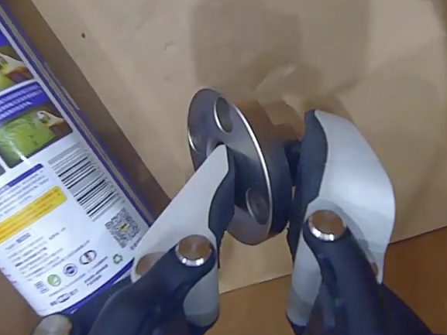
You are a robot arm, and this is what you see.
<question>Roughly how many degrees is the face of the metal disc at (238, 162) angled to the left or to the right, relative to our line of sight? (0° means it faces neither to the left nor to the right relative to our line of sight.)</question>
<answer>56° to the left.</answer>
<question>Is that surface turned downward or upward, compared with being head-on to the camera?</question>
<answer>Downward.</answer>
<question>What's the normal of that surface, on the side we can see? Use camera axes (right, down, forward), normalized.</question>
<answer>x=-0.83, y=0.22, z=-0.52</answer>
